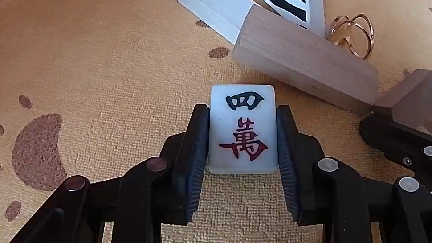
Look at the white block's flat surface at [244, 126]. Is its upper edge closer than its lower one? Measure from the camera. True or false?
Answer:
false
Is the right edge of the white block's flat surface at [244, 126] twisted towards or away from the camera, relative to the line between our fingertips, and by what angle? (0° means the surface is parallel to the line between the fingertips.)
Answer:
away from the camera by 5 degrees
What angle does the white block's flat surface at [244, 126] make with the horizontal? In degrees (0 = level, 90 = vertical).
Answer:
6 degrees
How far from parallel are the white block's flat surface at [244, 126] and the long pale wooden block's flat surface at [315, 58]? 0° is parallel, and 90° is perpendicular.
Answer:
14 degrees
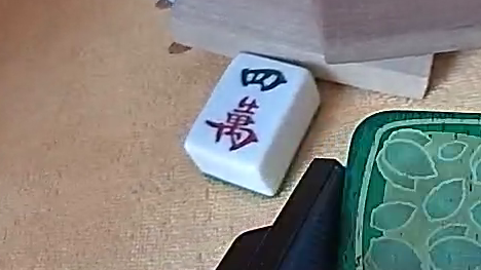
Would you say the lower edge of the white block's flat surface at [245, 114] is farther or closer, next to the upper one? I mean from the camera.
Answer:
closer
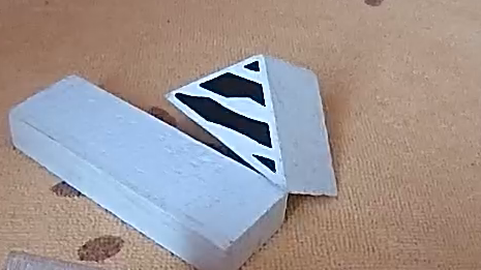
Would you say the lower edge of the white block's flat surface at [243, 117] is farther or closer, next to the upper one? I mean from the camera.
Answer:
closer
